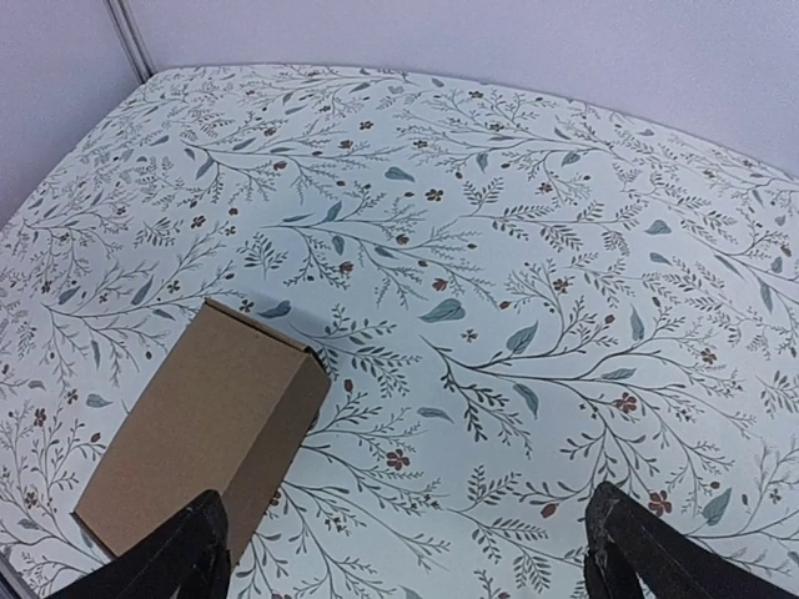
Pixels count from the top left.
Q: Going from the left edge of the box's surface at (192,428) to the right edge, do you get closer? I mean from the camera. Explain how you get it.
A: Normal (right, down, forward): x=-0.07, y=-0.54, z=-0.84
Result: Yes.
